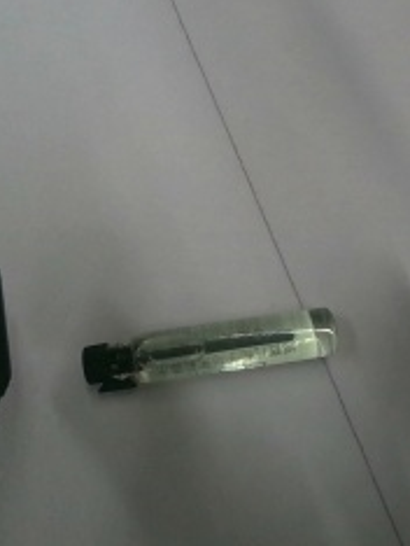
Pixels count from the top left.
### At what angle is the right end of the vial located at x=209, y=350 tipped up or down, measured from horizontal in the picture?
9 degrees up

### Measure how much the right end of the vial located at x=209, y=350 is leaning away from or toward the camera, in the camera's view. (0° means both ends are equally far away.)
6 degrees away

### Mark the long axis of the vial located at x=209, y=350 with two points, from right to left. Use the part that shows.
x=336, y=329 and x=84, y=369

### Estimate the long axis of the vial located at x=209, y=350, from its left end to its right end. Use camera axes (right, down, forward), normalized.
(0.98, -0.14, 0.11)

